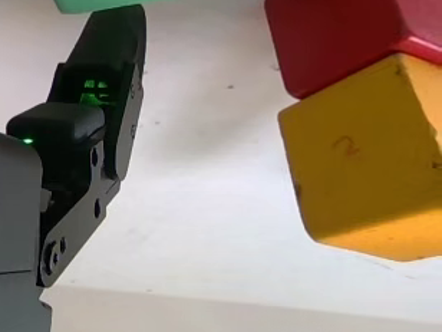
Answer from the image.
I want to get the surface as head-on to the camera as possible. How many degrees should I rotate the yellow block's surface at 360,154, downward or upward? Turn it down by 9°.
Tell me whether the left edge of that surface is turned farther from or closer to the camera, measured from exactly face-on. Farther.
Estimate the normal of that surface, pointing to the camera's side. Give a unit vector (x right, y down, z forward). [-0.74, -0.12, -0.66]
